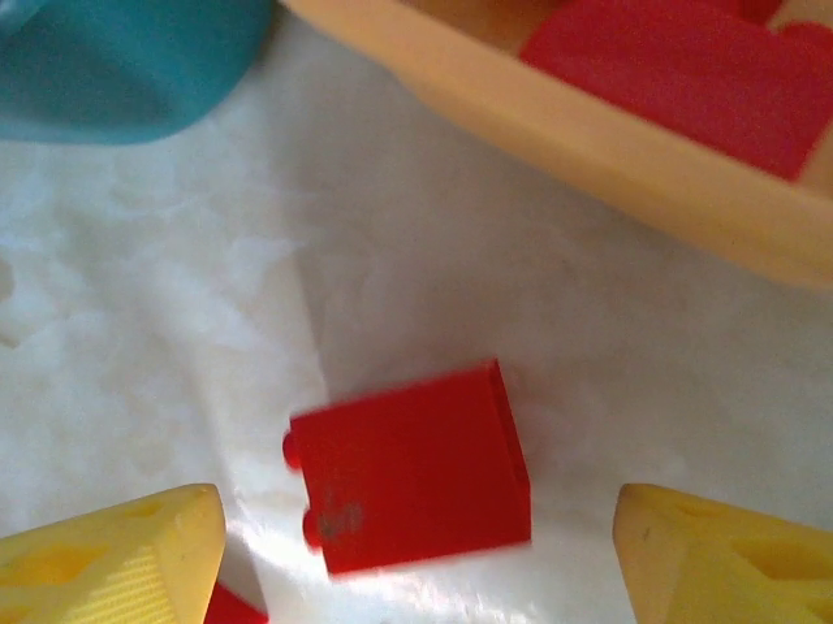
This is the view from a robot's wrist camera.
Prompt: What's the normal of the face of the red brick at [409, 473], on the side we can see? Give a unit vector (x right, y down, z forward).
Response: (-0.19, -0.02, -0.98)

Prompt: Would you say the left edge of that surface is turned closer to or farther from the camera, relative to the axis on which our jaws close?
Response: Farther from the camera

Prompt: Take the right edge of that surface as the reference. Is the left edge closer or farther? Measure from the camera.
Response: Farther

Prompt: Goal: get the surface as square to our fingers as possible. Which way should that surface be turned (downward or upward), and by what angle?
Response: Turn it 26 degrees downward

